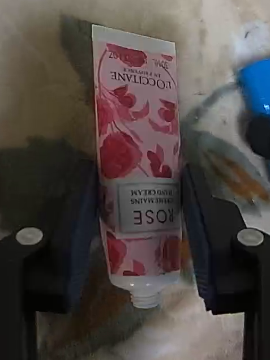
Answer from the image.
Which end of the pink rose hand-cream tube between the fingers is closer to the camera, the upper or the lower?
lower
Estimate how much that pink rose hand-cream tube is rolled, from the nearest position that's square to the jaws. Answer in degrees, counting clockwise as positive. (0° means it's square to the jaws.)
-4
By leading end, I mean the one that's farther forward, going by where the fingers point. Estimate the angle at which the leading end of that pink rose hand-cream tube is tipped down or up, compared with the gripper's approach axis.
50° up
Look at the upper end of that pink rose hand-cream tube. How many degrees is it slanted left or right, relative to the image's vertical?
3° left
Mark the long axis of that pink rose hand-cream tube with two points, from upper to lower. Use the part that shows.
132,22 and 149,307
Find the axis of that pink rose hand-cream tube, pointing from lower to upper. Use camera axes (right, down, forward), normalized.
(-0.05, -0.99, 0.14)
